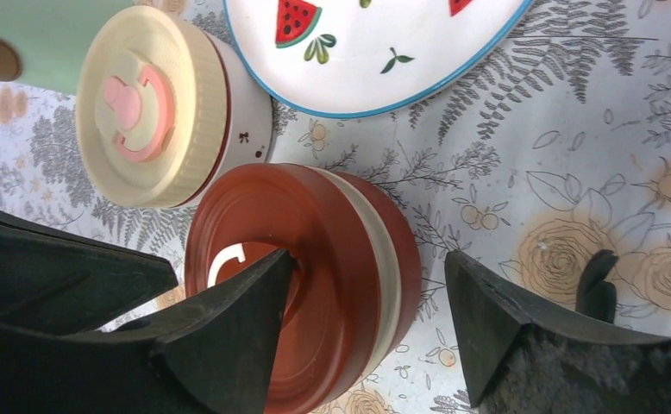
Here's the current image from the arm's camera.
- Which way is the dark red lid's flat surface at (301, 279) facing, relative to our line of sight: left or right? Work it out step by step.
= Normal (right, down, forward): x=-0.58, y=-0.01, z=-0.81
Result: Left
